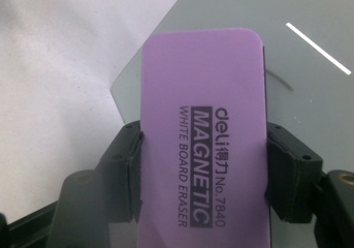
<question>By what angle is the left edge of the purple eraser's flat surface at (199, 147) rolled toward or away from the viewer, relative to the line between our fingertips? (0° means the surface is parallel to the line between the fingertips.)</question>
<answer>Away by 8 deg.</answer>
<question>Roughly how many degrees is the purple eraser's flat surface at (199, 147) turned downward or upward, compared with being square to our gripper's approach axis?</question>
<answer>Up by 26 deg.</answer>
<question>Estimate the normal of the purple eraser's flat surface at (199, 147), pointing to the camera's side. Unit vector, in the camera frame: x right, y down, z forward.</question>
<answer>x=-0.14, y=-0.14, z=-0.98</answer>
